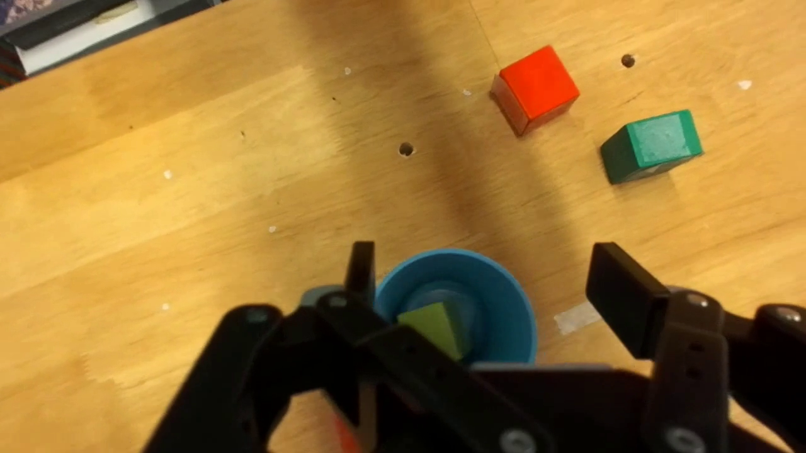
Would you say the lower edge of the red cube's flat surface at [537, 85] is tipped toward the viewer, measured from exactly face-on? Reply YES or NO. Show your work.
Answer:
Normal (right, down, forward): (-0.03, -0.14, -0.99)
Result: YES
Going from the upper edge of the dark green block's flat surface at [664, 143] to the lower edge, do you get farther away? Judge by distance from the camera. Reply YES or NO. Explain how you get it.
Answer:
Normal (right, down, forward): (-0.03, -0.09, -1.00)
Result: NO
